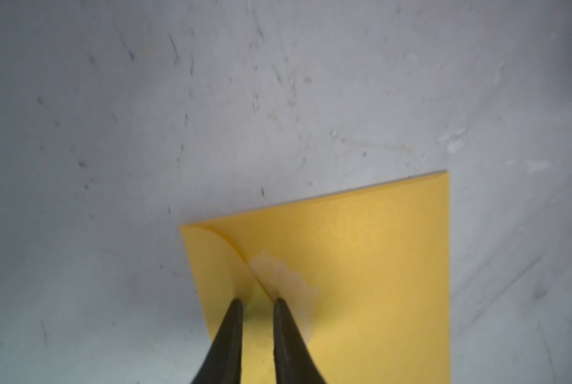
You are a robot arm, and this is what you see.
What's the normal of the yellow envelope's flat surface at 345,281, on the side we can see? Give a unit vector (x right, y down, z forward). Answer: x=0.13, y=0.22, z=-0.97
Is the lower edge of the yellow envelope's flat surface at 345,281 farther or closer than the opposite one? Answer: Farther
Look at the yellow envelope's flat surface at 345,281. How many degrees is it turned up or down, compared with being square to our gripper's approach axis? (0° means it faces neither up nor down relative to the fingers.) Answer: 15 degrees up
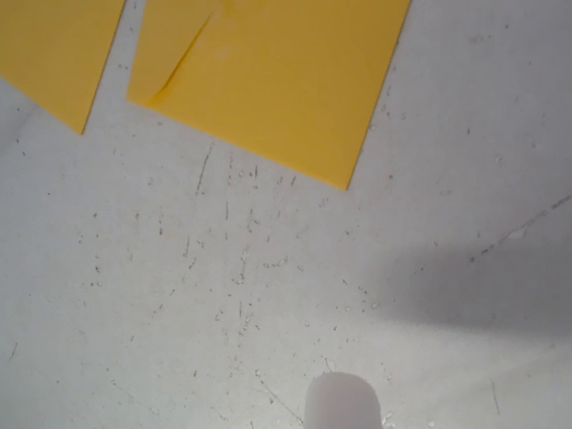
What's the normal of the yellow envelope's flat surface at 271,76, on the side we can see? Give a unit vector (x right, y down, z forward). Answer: x=-0.37, y=-0.08, z=-0.92
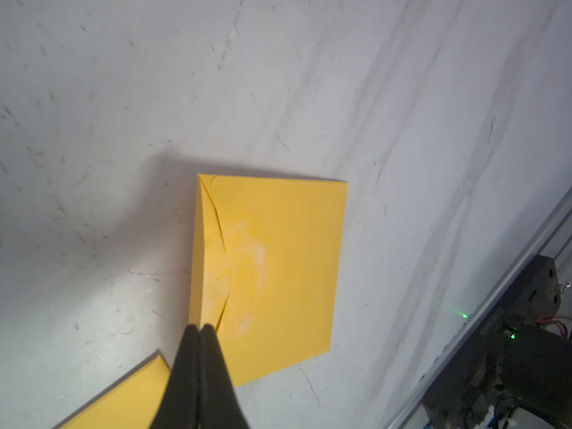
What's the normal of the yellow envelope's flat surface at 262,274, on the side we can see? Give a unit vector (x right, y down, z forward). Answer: x=0.71, y=0.14, z=-0.69
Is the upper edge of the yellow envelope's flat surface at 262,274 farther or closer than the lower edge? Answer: Closer
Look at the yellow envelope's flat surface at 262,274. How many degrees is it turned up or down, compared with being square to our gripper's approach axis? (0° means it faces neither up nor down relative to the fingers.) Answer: 22 degrees up
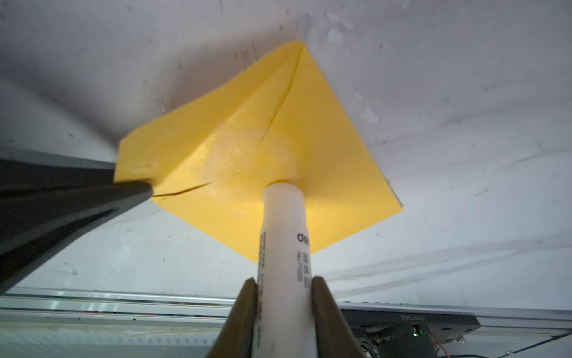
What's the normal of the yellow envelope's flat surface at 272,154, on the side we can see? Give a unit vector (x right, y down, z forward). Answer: x=0.06, y=0.64, z=-0.77
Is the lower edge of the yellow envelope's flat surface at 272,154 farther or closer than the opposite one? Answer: Farther
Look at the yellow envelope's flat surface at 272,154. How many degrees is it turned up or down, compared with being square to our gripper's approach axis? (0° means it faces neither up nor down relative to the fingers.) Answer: 12 degrees down
